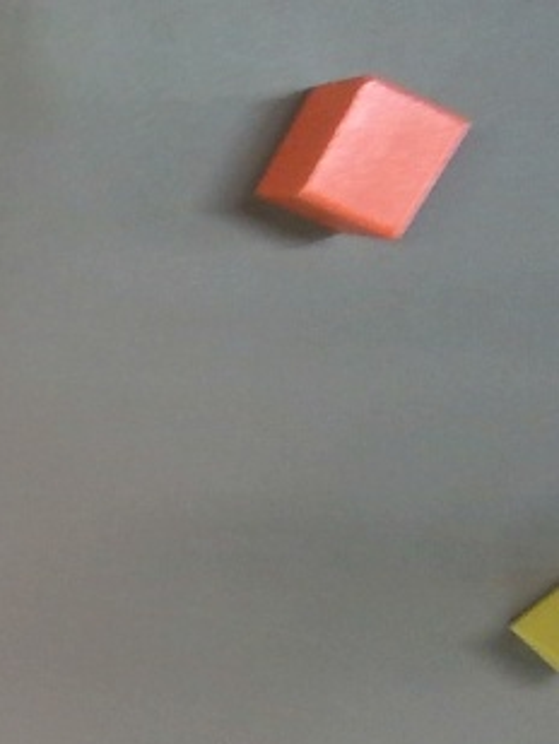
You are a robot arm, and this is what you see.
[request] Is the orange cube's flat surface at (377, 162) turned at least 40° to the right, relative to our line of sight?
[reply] no
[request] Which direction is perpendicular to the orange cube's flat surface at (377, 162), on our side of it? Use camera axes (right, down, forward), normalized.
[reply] (0.40, 0.20, -0.89)
